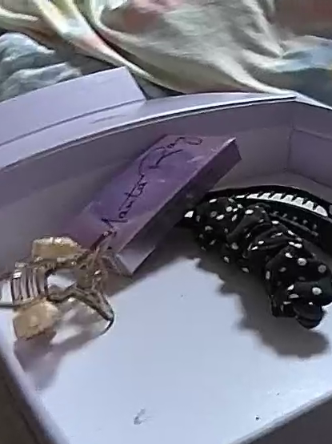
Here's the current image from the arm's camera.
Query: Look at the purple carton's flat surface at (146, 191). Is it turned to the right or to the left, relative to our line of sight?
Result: to the left
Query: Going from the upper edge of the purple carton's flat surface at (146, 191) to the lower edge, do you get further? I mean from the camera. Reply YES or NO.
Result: NO
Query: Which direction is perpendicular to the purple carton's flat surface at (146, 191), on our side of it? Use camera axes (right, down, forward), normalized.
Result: x=-0.38, y=-0.72, z=-0.58
